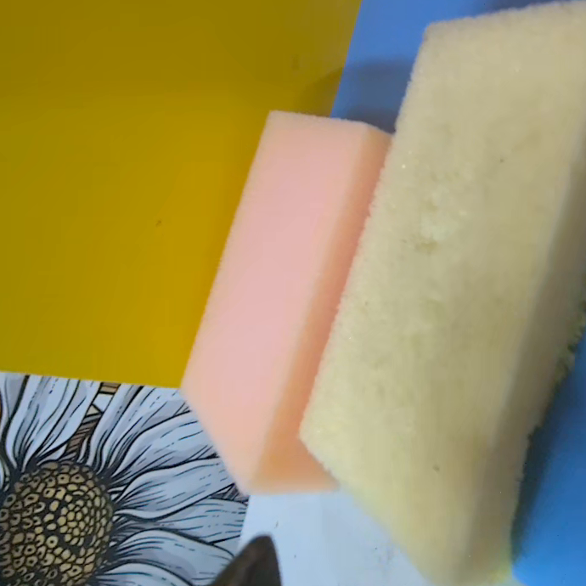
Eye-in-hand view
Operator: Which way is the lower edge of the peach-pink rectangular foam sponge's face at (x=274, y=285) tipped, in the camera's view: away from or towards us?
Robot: towards us
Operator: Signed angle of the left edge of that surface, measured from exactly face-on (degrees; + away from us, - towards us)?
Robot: 62
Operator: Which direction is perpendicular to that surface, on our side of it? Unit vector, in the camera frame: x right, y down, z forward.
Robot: (-0.85, -0.19, -0.48)
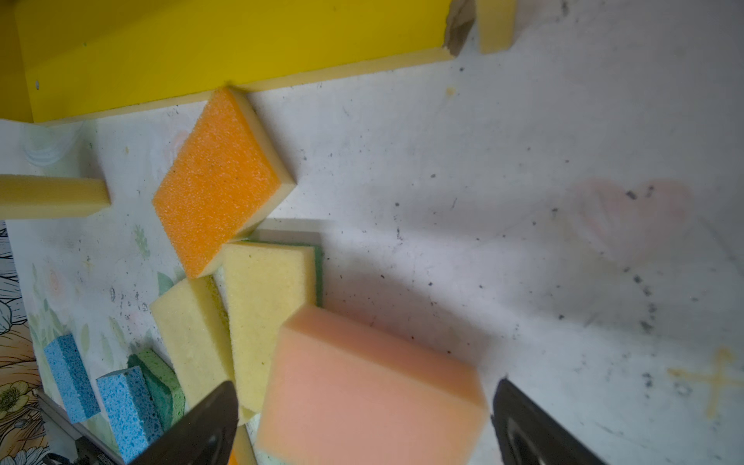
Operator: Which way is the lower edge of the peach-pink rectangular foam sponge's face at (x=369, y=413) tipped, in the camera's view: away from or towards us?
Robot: away from us
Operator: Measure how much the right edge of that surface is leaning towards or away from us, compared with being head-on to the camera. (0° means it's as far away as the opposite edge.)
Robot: 15 degrees towards us
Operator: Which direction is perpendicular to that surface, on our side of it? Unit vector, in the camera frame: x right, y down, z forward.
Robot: (-0.19, 0.09, -0.98)
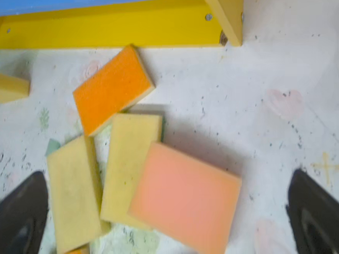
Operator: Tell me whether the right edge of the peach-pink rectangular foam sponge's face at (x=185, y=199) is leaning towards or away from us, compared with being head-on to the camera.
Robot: towards us
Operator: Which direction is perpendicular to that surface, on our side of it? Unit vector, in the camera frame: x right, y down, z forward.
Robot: (-0.20, -0.01, -0.98)
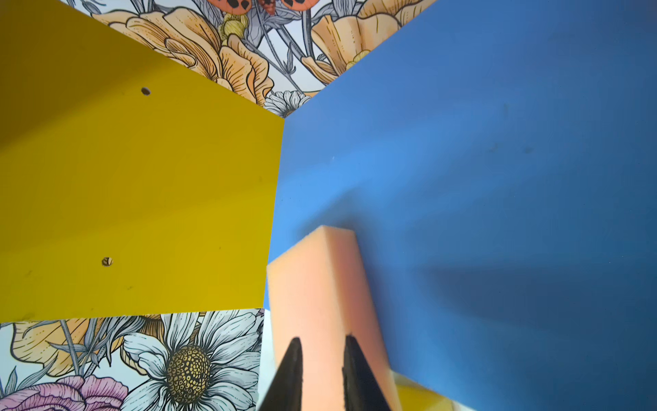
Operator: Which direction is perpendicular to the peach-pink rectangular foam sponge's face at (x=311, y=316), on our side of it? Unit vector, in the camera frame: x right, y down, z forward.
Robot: (-0.75, -0.18, -0.63)
